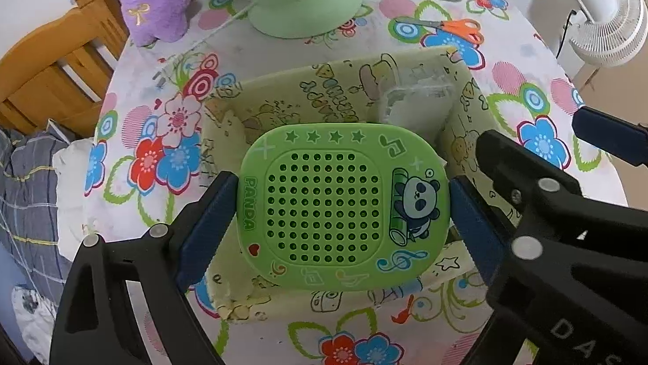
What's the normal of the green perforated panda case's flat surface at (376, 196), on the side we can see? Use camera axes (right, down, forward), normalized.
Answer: [-0.07, -0.07, -0.99]
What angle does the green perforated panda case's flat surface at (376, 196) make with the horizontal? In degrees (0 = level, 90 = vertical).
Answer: 12 degrees.
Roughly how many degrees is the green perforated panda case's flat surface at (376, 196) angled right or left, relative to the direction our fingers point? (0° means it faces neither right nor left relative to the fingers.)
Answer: 2 degrees left.
